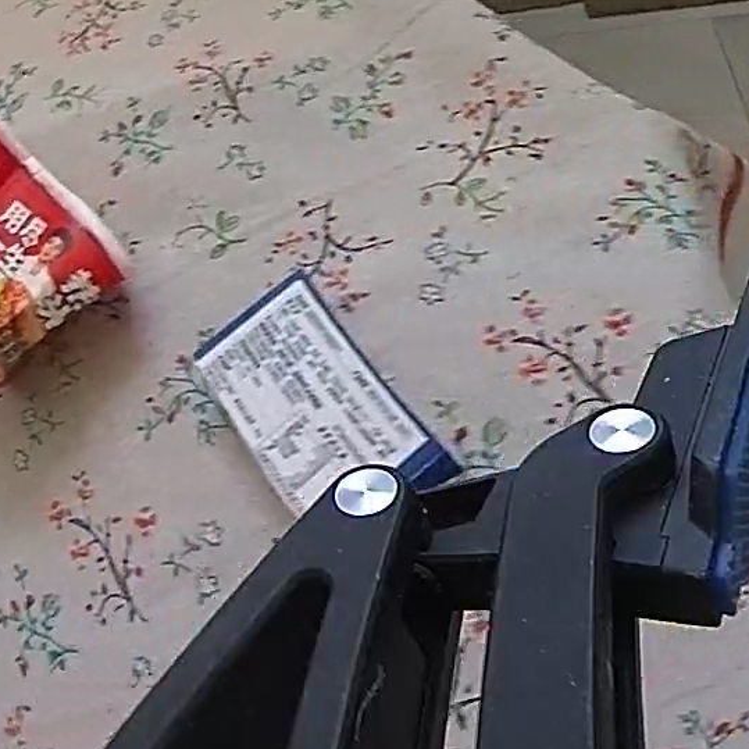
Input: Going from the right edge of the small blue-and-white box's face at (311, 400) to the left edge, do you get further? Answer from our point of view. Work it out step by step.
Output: Normal (right, down, forward): (-0.30, -0.39, -0.87)
Result: yes
